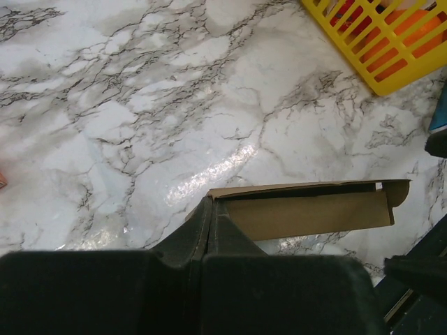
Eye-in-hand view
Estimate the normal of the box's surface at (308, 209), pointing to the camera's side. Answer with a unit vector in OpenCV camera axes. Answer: [0.27, -0.10, -0.96]
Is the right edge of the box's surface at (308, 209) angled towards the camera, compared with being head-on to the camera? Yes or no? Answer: no
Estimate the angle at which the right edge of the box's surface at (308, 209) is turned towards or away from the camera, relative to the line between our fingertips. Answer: away by 17°
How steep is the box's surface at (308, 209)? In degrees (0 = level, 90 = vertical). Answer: 12°
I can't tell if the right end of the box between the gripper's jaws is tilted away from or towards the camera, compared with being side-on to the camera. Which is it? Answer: away
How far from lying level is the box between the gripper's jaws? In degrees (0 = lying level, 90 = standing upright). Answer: 1°
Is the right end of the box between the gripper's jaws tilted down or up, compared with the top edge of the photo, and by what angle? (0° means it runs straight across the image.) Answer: up by 2°
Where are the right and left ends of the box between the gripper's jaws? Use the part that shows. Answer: (413, 204) and (207, 213)
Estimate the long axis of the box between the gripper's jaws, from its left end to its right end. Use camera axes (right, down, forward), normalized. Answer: [0.96, 0.01, 0.28]
